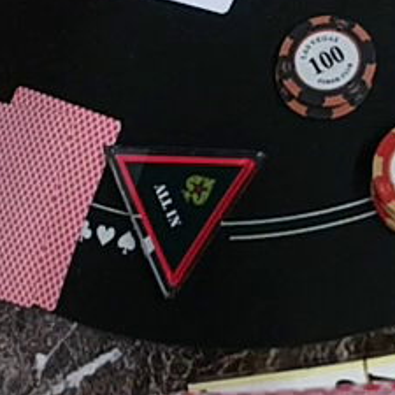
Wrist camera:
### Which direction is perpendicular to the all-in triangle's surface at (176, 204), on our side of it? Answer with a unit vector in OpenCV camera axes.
(-0.29, -0.16, -0.94)

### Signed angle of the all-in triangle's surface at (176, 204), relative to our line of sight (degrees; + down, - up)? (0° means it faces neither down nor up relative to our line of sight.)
-9

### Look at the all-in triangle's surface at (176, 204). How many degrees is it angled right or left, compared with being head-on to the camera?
19 degrees left

